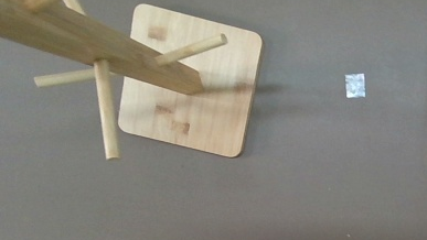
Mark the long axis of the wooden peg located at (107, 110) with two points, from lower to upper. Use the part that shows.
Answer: (114, 159) and (100, 59)
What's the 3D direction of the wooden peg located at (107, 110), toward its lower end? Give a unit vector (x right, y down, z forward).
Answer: [0.11, 0.93, -0.35]
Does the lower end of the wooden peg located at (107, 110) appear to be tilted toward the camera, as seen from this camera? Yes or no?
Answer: yes
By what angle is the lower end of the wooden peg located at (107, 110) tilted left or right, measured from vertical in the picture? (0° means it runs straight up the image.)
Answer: 8° right
